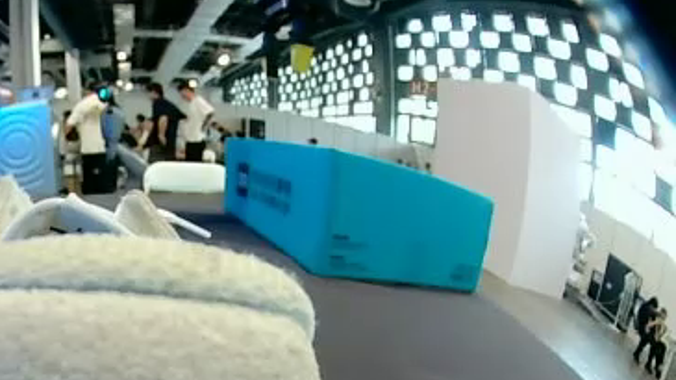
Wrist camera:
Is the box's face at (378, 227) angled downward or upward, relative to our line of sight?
down
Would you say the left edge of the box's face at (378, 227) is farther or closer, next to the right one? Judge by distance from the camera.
closer
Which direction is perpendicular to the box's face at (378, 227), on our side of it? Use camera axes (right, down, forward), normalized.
x=0.51, y=0.16, z=-0.84
